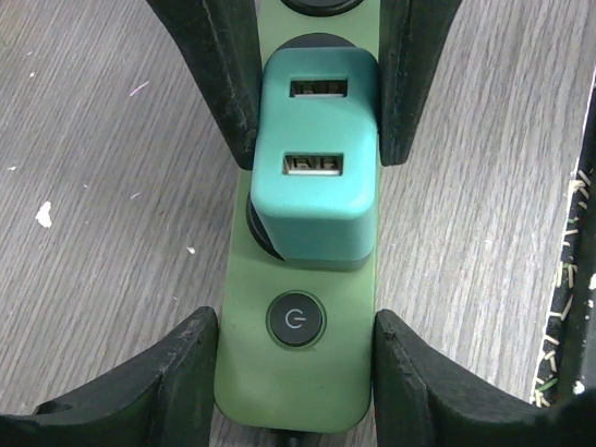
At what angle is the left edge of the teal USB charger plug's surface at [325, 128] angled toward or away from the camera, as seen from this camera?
4° away
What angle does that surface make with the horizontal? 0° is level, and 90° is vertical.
3°
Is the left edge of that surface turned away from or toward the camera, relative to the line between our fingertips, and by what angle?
7° away
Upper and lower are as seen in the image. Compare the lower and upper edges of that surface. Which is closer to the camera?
lower
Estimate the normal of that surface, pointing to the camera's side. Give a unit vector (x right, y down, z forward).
(-0.12, -0.29, -0.95)
